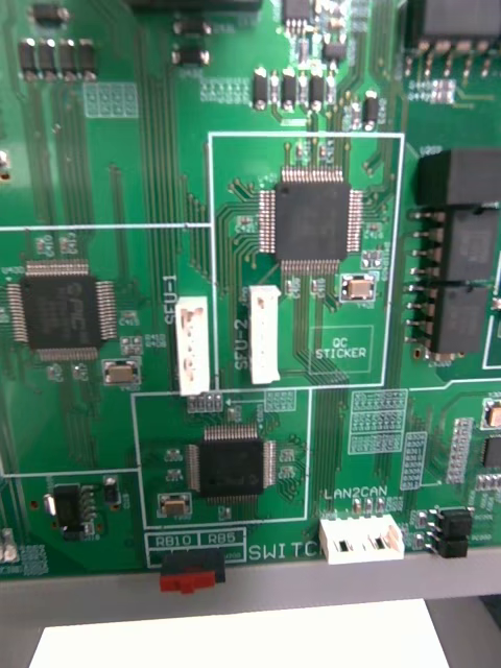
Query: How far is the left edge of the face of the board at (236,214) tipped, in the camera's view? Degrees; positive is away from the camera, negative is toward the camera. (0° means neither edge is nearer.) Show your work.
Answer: Normal (right, down, forward): (0.09, 0.27, -0.96)
Result: -3
